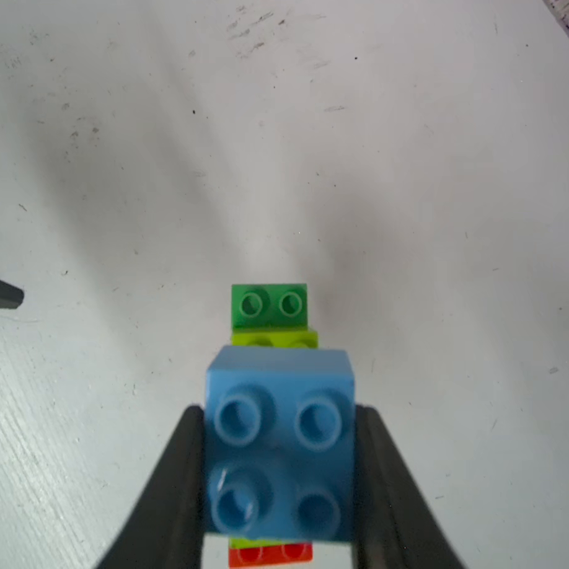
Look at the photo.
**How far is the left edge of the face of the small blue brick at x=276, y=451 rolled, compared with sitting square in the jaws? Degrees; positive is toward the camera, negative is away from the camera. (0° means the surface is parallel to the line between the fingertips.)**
1

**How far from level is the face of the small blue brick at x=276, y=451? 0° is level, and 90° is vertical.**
9 degrees

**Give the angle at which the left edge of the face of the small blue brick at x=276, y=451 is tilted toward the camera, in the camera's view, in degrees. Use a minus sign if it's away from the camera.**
0

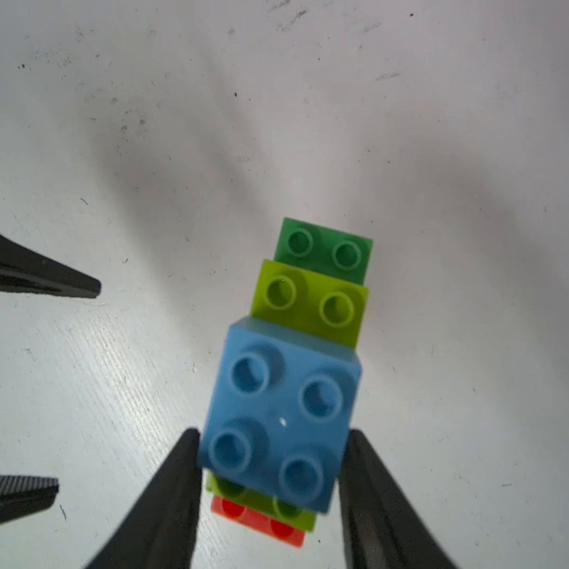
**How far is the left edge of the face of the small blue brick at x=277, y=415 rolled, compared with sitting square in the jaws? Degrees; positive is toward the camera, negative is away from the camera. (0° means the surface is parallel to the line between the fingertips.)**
-3

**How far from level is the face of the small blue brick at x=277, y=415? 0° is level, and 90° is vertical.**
4 degrees

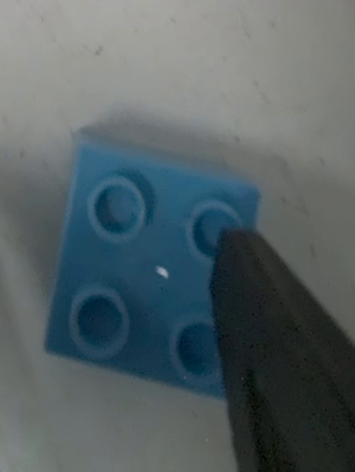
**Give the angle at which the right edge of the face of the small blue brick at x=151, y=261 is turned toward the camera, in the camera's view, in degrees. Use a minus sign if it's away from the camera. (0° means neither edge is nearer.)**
-6

